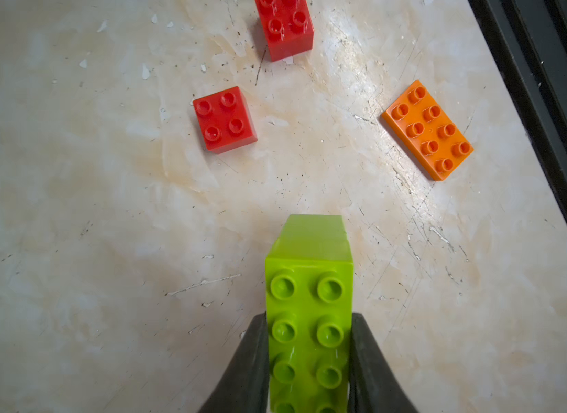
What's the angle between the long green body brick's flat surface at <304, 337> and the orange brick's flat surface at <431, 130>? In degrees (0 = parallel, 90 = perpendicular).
5 degrees
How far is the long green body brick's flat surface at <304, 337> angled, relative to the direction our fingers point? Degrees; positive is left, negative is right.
5
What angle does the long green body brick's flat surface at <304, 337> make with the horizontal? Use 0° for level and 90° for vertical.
7 degrees
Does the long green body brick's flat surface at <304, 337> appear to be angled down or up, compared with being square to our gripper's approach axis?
Up
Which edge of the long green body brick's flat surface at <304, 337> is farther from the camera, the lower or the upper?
Lower
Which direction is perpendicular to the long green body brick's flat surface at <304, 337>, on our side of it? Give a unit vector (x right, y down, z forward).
x=-0.16, y=0.14, z=-0.98
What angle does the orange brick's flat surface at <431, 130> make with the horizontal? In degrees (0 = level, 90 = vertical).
2 degrees
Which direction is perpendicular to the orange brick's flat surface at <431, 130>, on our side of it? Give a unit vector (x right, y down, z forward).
x=-0.09, y=0.09, z=-0.99
